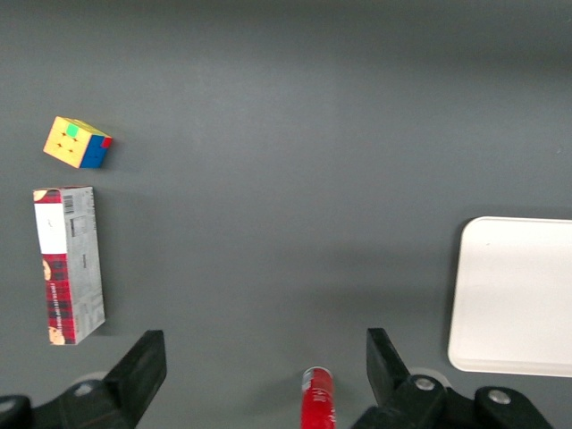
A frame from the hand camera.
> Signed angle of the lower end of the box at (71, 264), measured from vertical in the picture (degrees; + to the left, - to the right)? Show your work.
Ends: lower (80, 342); upper (62, 187)
Result: -7
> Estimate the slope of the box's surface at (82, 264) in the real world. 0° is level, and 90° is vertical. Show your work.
Normal (right, down, forward): x=1.00, y=-0.01, z=-0.03
Up: x=-0.04, y=0.14, z=-0.99
Result: 89 degrees
